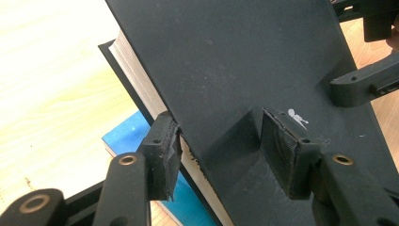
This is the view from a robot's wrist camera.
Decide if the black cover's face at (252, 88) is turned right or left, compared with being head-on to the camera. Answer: right
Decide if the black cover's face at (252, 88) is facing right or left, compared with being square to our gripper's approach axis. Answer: right
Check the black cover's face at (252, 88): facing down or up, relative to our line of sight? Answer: up
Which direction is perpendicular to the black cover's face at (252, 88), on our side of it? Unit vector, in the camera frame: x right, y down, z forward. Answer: (0.36, -0.09, -0.93)
